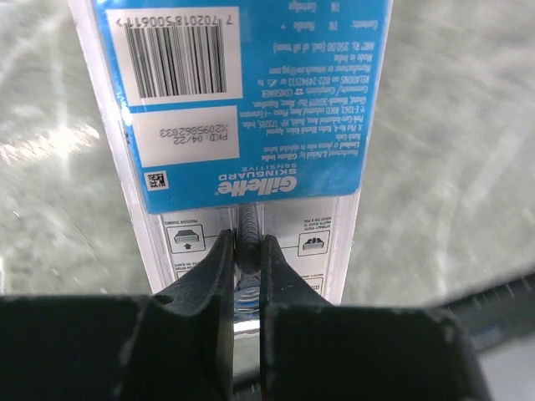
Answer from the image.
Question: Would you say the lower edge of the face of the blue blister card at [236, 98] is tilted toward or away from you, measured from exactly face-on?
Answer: away from me

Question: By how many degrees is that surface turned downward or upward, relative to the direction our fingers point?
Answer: 17° upward

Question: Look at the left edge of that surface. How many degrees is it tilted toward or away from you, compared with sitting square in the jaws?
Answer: 7° toward me

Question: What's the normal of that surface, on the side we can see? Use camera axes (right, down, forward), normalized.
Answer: x=0.11, y=0.54, z=-0.84

